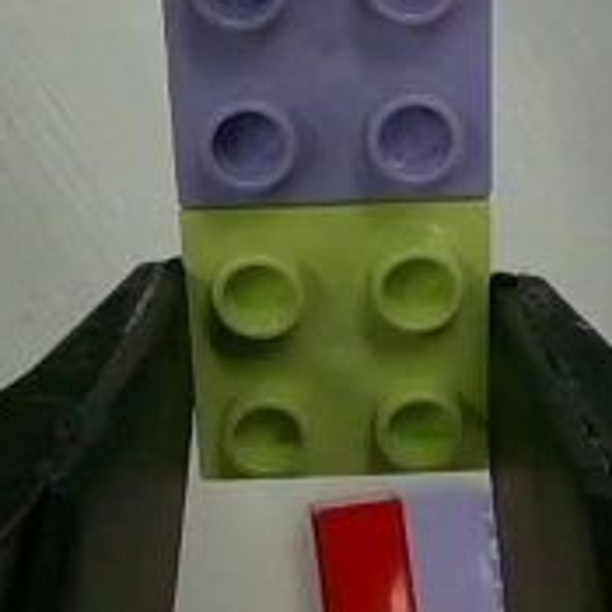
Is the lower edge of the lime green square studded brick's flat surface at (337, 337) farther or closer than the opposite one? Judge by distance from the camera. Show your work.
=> Normal (right, down, forward): x=0.01, y=0.45, z=-0.89
Result: Farther
